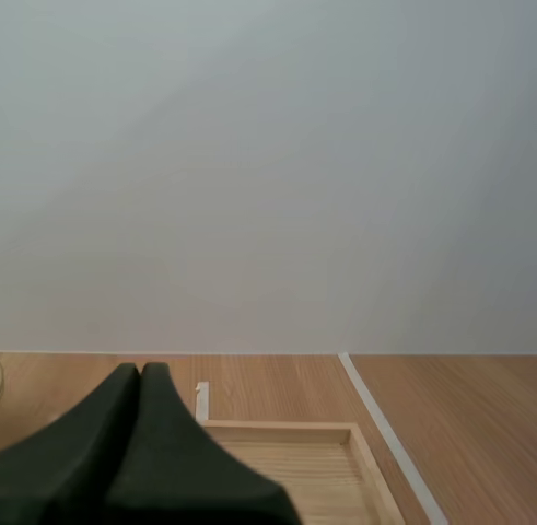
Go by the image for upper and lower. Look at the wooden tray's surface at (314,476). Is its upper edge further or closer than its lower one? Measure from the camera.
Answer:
Further
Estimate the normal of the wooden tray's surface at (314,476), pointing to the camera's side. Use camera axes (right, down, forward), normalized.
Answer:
(0.04, -0.95, -0.32)
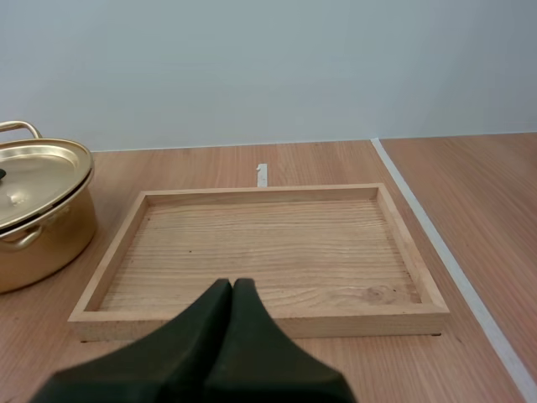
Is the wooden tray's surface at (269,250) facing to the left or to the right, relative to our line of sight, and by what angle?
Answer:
Left by 4 deg
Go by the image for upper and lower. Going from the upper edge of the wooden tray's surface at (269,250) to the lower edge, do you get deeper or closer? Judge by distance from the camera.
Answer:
Closer
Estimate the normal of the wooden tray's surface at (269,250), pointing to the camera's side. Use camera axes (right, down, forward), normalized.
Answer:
(-0.05, -0.80, -0.60)
